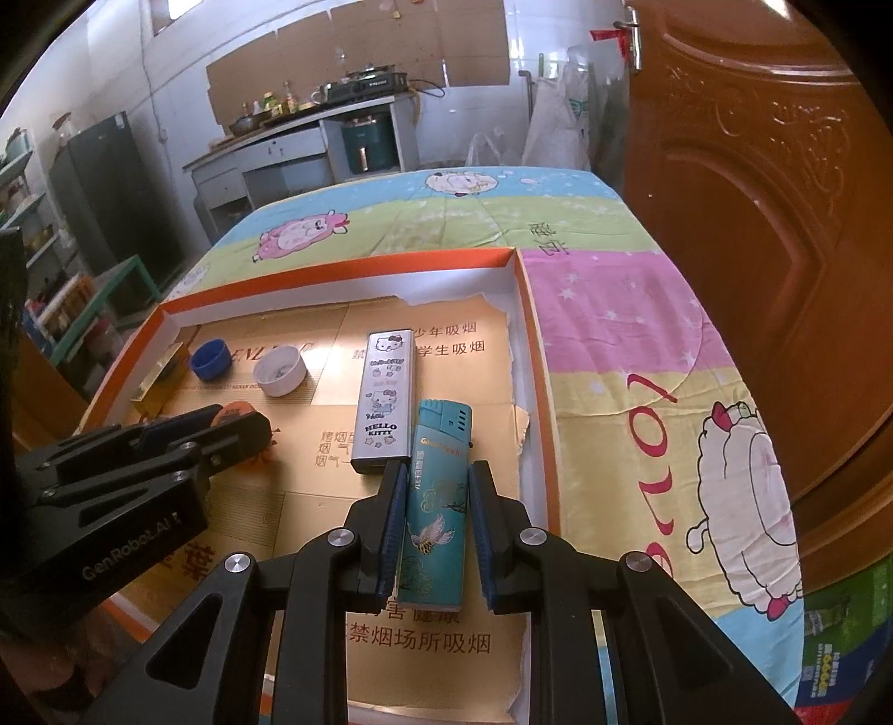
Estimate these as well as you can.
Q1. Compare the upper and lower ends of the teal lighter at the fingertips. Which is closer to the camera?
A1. lower

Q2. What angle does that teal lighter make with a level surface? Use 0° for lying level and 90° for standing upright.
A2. 5°

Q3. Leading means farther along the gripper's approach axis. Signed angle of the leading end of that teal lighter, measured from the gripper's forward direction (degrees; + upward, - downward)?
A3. 42

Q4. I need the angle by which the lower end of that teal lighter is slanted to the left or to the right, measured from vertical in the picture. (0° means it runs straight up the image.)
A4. 5° left

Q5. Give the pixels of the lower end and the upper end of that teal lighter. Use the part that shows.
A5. x=429, y=609 and x=446, y=400

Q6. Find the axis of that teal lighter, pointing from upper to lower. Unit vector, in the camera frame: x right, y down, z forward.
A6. x=-0.07, y=0.80, z=-0.60

